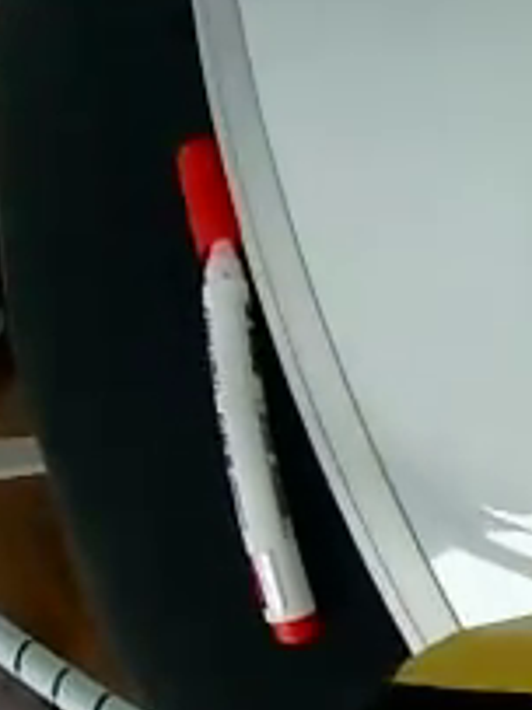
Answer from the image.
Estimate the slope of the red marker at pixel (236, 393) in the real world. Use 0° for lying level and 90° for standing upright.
1 degree.
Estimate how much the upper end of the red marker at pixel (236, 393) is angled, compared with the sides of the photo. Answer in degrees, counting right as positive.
-10
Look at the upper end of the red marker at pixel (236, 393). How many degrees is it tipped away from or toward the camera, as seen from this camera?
7 degrees away.
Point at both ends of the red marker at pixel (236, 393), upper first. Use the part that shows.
(211, 133) and (301, 645)
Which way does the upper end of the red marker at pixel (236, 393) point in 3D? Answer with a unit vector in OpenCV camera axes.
x=-0.16, y=-0.97, z=0.15
